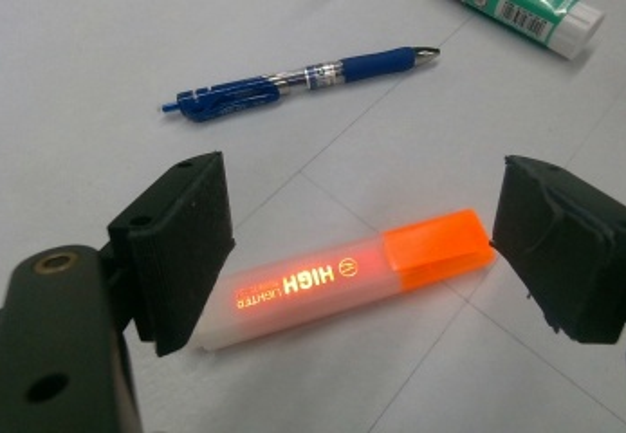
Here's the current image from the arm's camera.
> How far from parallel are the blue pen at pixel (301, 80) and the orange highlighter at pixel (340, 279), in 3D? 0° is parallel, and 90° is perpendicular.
1 degree
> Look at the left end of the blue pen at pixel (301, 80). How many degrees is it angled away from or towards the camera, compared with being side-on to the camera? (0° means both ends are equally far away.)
towards by 6 degrees
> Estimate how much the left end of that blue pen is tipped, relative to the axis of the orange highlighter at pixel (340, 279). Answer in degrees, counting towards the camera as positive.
0
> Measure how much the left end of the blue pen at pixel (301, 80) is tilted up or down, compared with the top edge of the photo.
down by 13 degrees
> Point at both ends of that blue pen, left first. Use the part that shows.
(163, 111) and (439, 50)
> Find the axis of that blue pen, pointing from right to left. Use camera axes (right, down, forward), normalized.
[-0.97, 0.25, -0.04]
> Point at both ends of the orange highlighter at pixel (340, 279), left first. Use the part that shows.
(188, 323) and (487, 235)
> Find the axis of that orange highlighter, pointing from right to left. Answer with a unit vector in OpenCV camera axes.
[-0.96, 0.27, -0.03]
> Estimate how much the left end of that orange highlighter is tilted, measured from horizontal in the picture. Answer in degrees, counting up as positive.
-17
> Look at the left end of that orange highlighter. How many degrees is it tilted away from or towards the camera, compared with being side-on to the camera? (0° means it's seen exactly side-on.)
towards by 3 degrees
